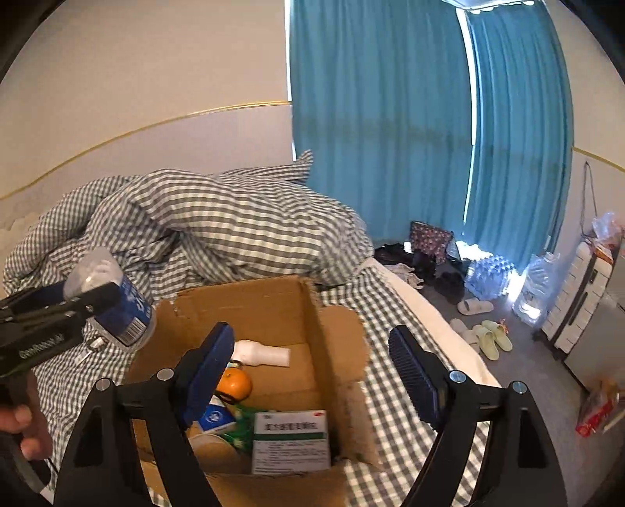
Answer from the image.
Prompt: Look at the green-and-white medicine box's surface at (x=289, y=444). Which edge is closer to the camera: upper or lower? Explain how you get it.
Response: Normal (right, down, forward): [-0.08, -0.88, -0.47]
Result: Lower.

